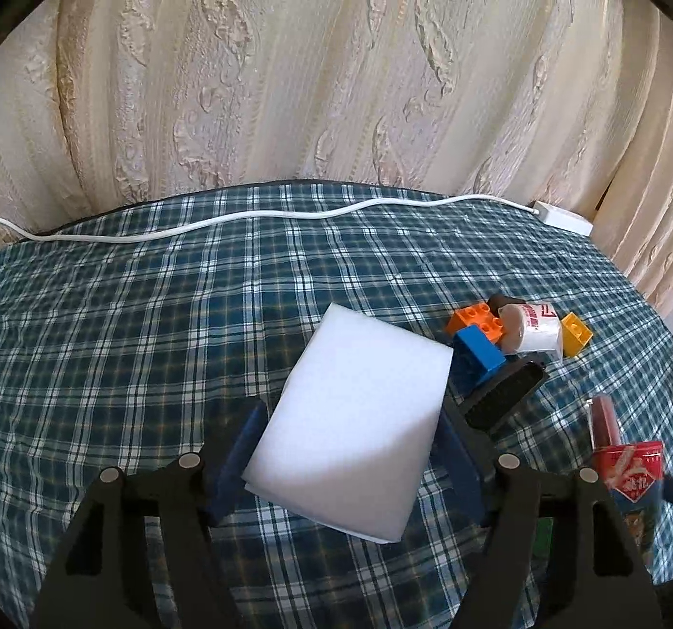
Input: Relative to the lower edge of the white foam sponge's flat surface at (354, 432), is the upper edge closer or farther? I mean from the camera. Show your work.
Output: Normal (right, down, forward): (0.11, -0.59, -0.80)
Result: Farther.
